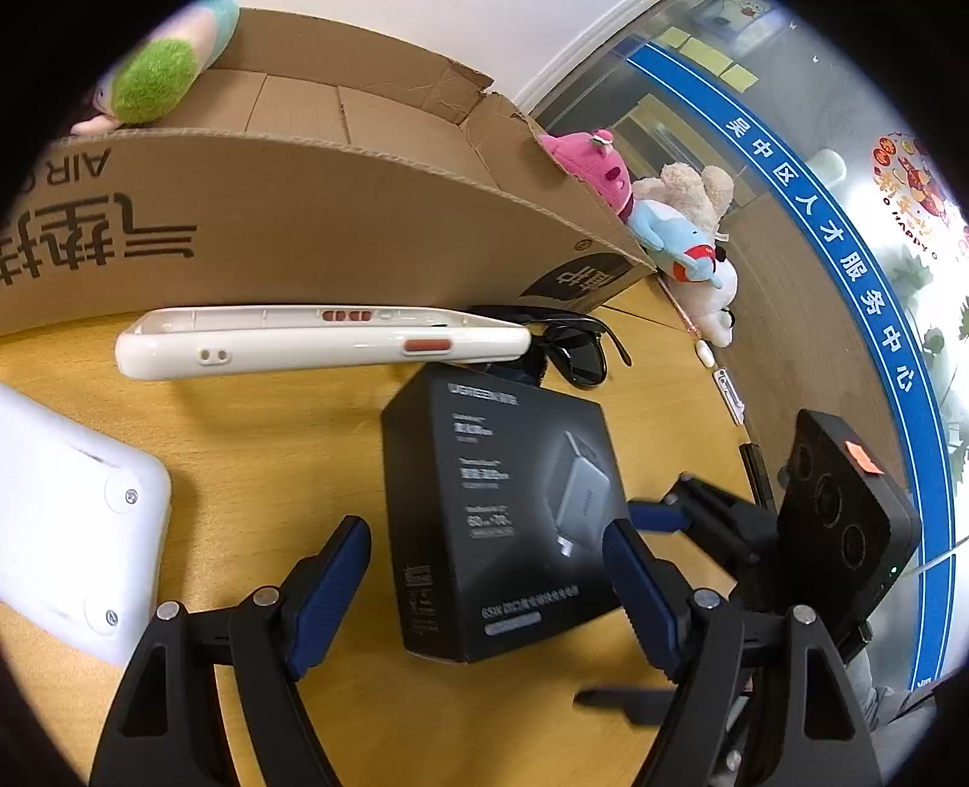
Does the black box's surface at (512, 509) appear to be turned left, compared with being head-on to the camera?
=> Nope
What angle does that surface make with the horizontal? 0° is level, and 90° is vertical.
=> 2°
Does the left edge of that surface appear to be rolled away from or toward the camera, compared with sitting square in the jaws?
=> Toward the camera
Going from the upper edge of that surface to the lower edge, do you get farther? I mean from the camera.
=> Nope
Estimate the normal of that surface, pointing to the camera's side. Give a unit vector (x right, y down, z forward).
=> (0.57, -0.41, -0.72)
